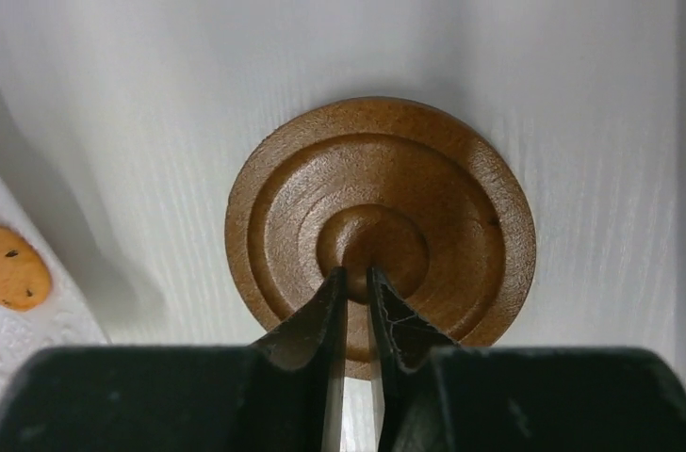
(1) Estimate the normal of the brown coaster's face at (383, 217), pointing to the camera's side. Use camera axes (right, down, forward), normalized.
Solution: (-0.19, 0.40, -0.89)
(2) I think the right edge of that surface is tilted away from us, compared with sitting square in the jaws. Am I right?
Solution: No.
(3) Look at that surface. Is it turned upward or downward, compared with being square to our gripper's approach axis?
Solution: Up.
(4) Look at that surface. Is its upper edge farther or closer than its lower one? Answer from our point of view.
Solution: Closer.
